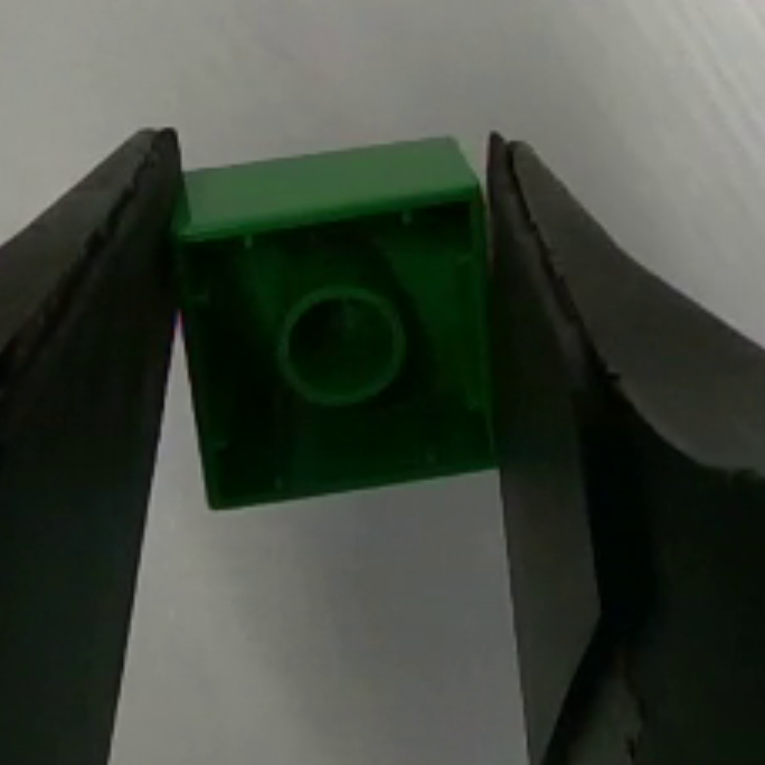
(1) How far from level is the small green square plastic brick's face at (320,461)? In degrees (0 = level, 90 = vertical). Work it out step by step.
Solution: Normal (right, down, forward): [0.11, 0.38, -0.92]
Up: [-0.18, 0.28, -0.94]
Result: 18°.
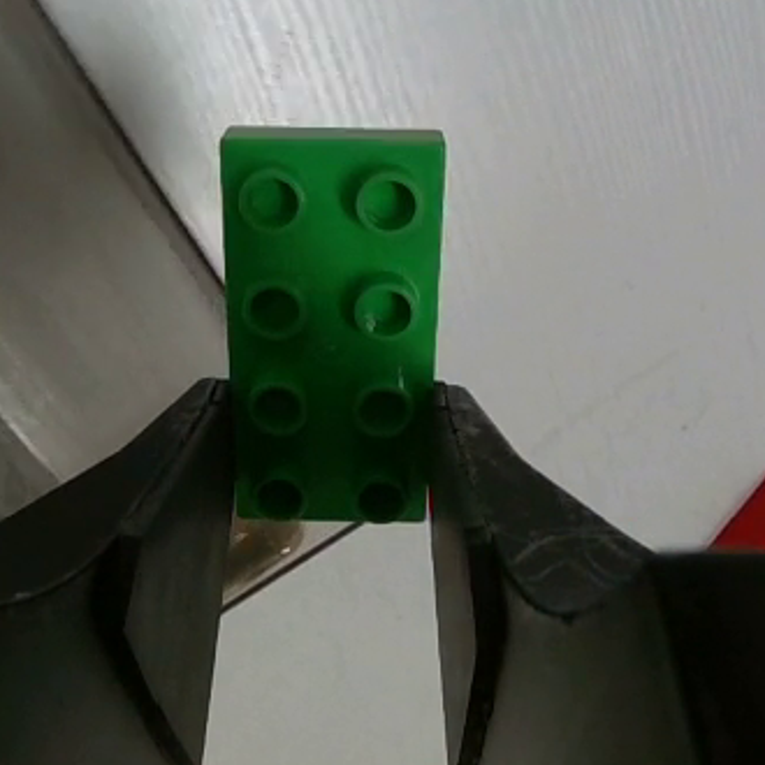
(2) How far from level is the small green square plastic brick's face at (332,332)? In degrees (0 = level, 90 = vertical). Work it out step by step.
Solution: Normal (right, down, forward): [0.02, 0.45, -0.89]
Up: [0.32, 0.42, -0.85]
Result: 17°.
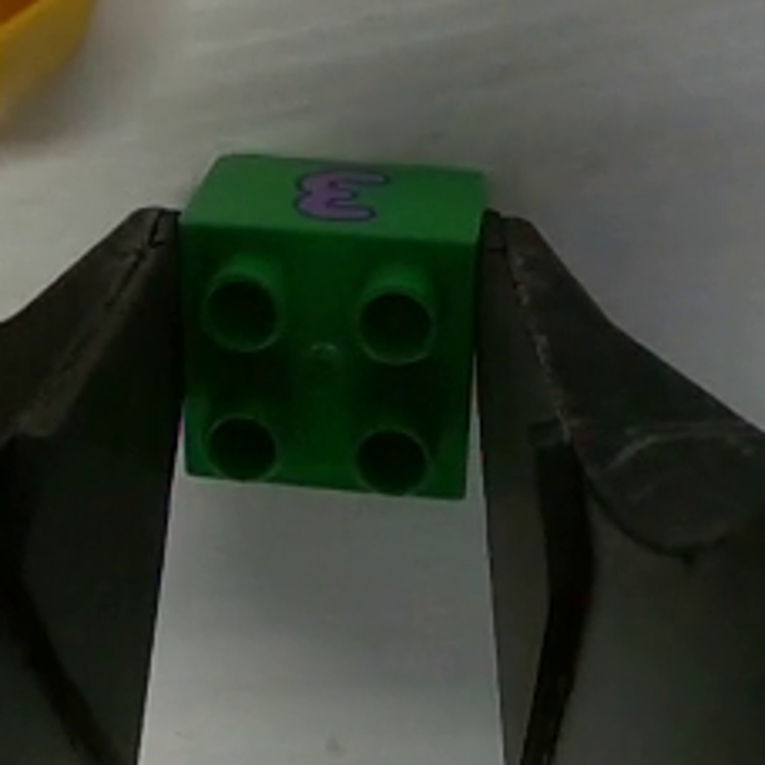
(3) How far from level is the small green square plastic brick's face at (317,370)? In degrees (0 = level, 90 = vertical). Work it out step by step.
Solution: Normal (right, down, forward): [-0.12, 0.45, -0.89]
Up: [-0.12, 0.50, -0.86]
Result: 4°.
